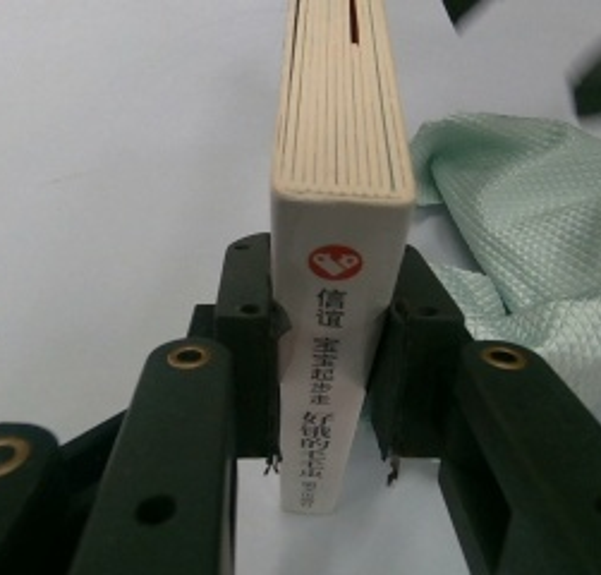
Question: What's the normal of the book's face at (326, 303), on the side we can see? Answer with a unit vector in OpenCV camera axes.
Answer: [0.00, 0.70, -0.72]

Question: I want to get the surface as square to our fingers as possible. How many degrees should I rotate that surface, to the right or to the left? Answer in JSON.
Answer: {"turn": "right", "degrees": 1}

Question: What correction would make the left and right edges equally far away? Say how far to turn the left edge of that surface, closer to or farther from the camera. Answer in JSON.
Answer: {"turn": "farther", "degrees": 3}

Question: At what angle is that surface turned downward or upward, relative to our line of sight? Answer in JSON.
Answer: {"direction": "down", "degrees": 46}

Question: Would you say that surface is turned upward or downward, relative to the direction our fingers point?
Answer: down

